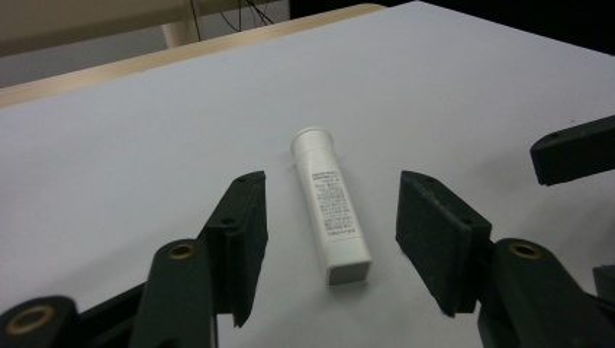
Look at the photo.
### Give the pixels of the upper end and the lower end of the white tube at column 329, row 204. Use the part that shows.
column 305, row 129 and column 353, row 284

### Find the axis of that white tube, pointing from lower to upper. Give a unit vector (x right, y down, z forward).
(-0.19, -0.70, 0.69)

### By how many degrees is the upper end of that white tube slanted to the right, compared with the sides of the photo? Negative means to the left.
-17

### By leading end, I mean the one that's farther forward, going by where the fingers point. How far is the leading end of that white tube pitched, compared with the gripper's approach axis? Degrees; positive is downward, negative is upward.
-28

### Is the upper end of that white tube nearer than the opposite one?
no

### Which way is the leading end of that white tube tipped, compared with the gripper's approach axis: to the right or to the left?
left

